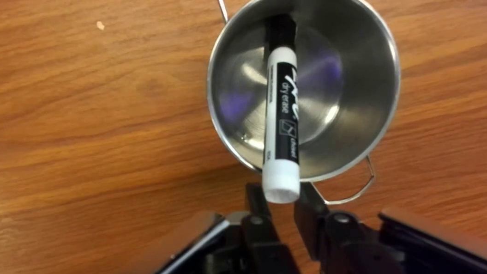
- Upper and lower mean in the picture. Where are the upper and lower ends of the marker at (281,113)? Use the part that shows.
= (283,14) and (280,203)
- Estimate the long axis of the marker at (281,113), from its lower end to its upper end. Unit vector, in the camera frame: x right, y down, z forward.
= x=0.06, y=-0.87, z=0.50
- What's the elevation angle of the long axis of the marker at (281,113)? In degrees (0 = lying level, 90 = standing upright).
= 38°.
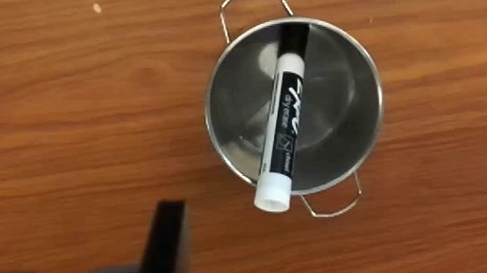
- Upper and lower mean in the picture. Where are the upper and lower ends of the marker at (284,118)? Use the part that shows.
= (294,22) and (274,212)
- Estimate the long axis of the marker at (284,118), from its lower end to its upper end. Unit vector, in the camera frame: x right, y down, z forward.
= x=0.12, y=-0.83, z=0.54
